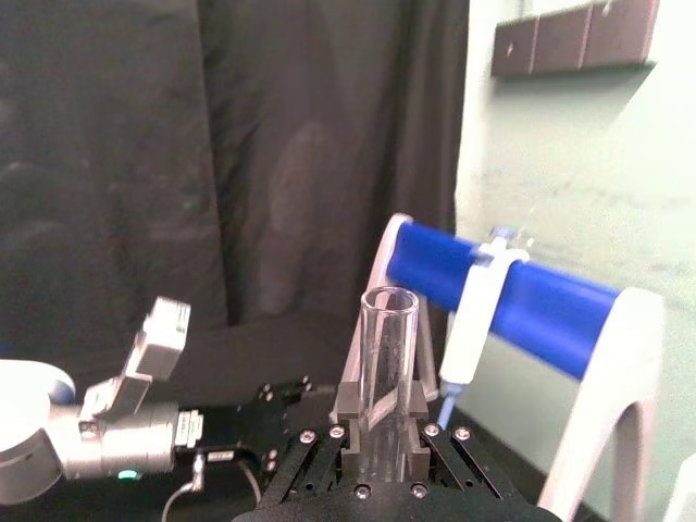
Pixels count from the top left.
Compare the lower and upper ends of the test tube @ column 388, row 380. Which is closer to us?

Upper

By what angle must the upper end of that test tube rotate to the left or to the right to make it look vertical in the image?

Turn it left by 4°

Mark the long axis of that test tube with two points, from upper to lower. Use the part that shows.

column 394, row 287 and column 381, row 482

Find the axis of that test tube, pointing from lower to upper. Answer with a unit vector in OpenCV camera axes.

(0.03, -0.95, -0.31)

